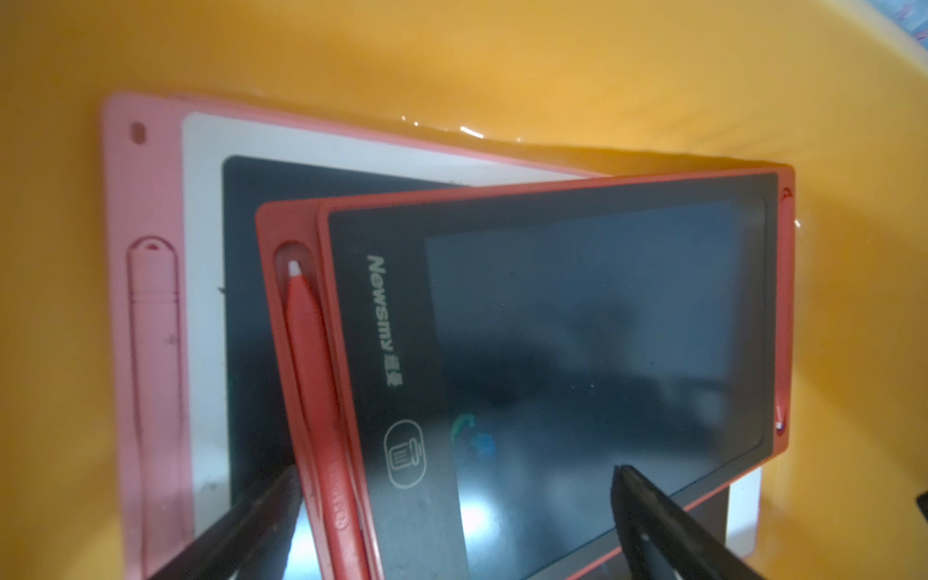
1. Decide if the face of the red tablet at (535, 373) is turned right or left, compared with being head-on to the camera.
Right
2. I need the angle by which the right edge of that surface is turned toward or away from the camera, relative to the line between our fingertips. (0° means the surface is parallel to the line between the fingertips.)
22 deg away
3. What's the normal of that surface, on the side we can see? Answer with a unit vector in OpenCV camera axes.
(0.39, 0.00, -0.92)
